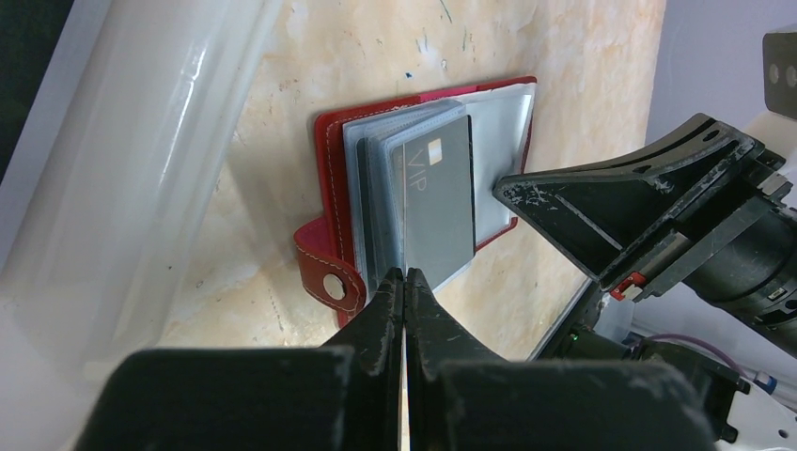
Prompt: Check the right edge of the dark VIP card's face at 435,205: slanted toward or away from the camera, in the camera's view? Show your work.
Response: Normal (right, down, forward): (0.73, 0.26, -0.64)
Result: away

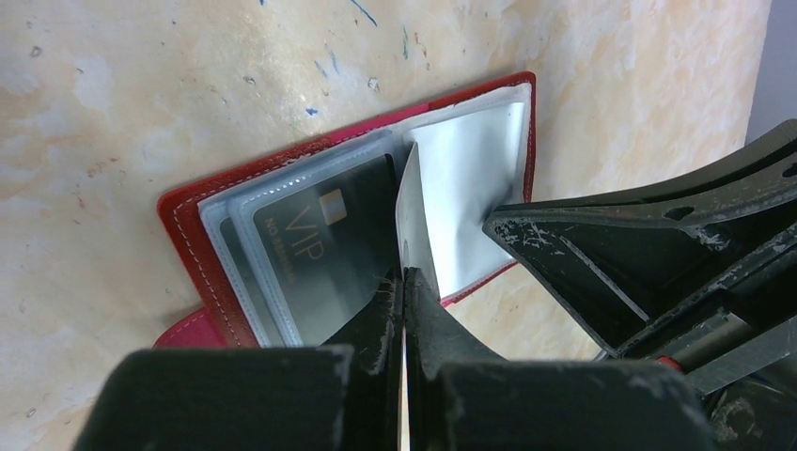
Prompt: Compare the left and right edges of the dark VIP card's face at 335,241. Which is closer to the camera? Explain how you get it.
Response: Normal (right, down, forward): (0.62, 0.24, -0.75)
Result: left

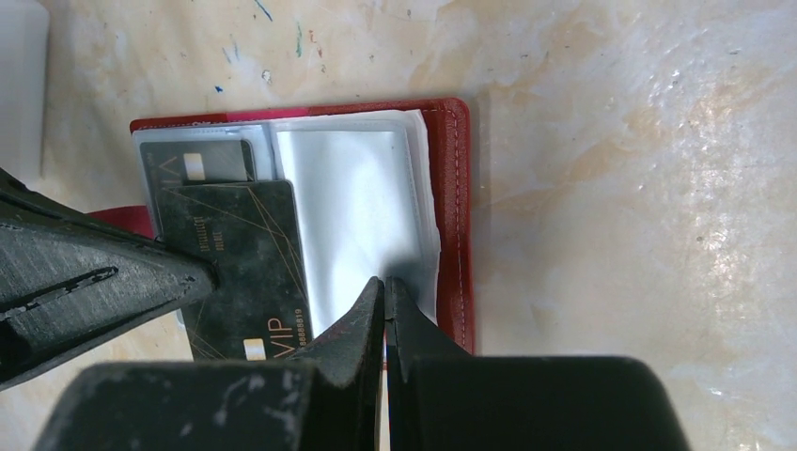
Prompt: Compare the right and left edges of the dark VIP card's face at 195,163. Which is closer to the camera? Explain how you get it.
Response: Normal (right, down, forward): (-0.28, 0.26, -0.92)
Result: right

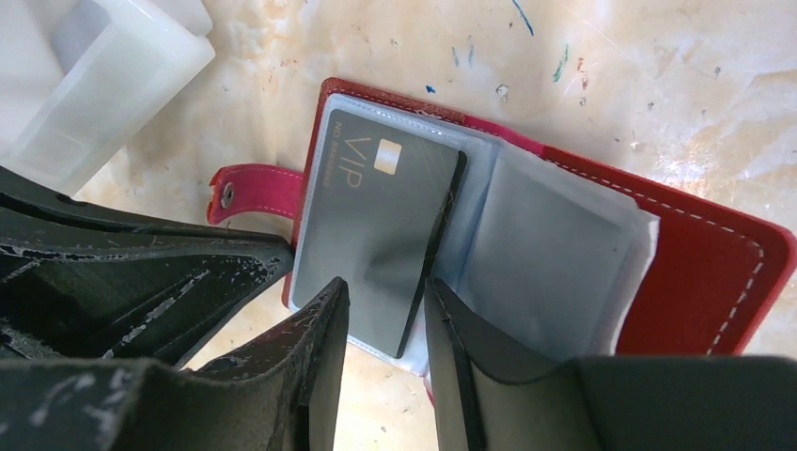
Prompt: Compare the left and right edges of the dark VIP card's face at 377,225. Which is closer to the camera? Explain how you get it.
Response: Normal (right, down, forward): (-0.38, 0.19, -0.91)
Result: right

